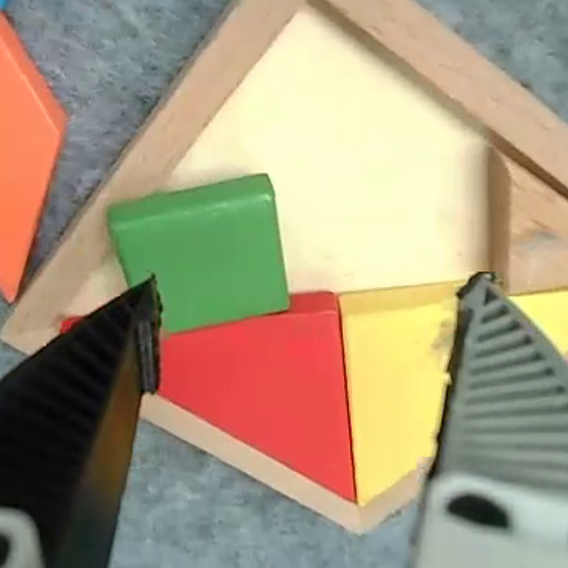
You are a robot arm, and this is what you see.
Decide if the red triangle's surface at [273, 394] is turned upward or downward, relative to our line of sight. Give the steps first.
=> Normal (right, down, forward): [0.04, 0.58, -0.81]
Result: Down
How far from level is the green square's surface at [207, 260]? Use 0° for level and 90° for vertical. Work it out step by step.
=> Normal (right, down, forward): [0.13, 0.62, -0.78]
Up: [0.05, 0.57, -0.82]
Result: 6 degrees
